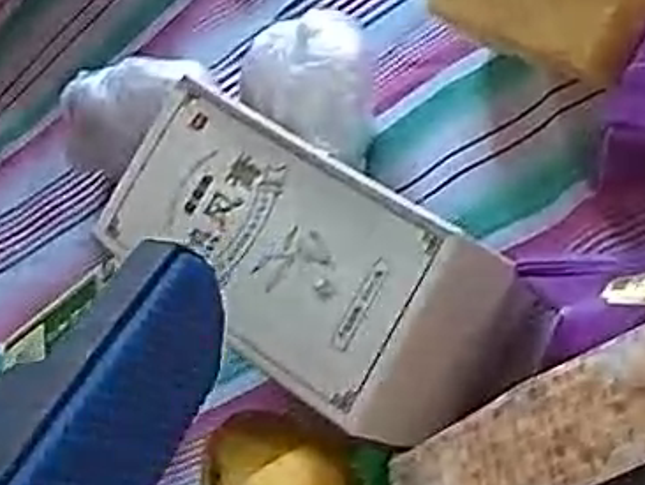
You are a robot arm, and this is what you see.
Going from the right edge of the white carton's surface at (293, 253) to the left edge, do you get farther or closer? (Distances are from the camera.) Farther
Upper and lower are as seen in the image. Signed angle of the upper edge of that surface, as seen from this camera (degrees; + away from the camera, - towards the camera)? 17
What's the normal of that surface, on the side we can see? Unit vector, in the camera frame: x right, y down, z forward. (-0.51, -0.25, -0.82)
